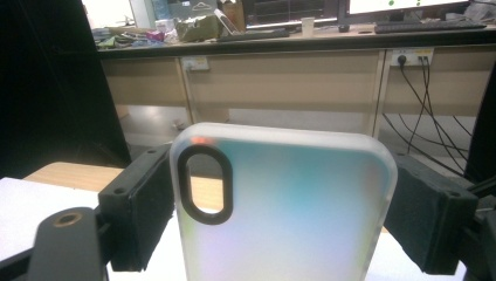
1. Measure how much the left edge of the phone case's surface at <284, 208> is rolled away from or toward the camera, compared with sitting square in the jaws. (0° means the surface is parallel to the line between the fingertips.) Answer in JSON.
{"direction": "away", "degrees": 6}
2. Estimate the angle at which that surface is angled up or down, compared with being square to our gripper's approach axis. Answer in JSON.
{"direction": "down", "degrees": 5}
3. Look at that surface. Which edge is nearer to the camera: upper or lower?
the upper edge
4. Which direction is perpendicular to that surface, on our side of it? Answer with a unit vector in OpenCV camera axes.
x=-0.09, y=0.37, z=-0.92
